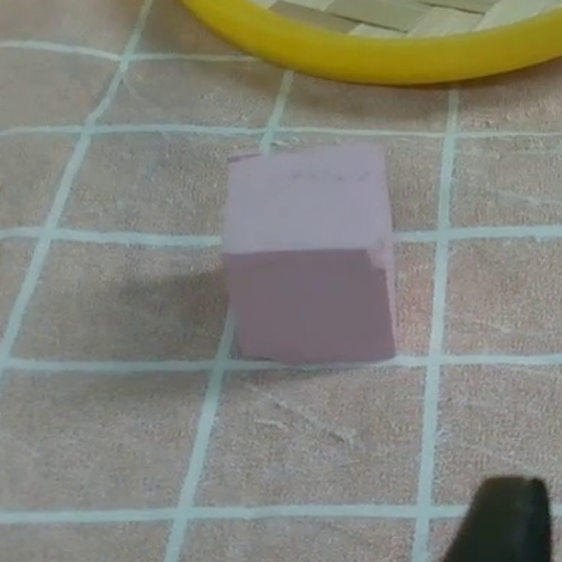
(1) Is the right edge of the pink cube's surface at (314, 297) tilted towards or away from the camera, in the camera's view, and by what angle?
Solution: towards by 5 deg
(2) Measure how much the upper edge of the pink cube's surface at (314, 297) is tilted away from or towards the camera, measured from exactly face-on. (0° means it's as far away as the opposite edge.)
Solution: towards by 45 deg
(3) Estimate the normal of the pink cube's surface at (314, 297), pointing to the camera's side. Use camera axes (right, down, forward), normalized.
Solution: (-0.08, 0.70, -0.71)
